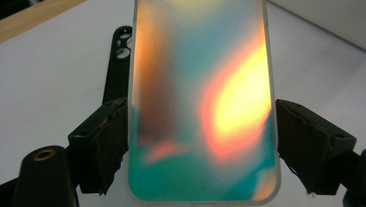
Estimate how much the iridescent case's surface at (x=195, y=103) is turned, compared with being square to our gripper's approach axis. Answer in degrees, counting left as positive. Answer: 2
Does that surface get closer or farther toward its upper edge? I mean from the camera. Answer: Farther.
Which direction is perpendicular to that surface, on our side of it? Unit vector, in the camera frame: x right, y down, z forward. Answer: [-0.03, -0.20, -0.98]
